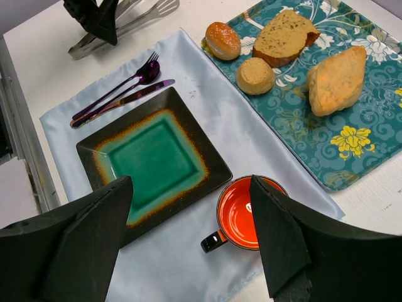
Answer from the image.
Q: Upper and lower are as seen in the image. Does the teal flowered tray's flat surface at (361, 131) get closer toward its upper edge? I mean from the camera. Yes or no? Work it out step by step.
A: Normal (right, down, forward): (-0.18, -0.36, -0.91)
Result: No.
